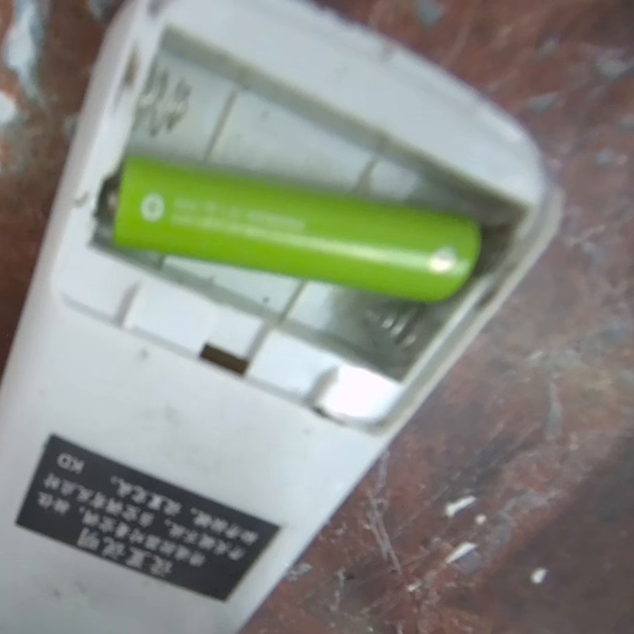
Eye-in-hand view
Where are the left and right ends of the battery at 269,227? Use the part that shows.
104,192 and 472,271
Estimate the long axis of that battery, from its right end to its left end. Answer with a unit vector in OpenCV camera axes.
[-0.88, -0.23, -0.42]
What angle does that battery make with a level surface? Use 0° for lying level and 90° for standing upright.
0 degrees
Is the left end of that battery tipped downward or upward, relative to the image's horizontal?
up
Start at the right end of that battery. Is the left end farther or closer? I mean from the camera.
closer
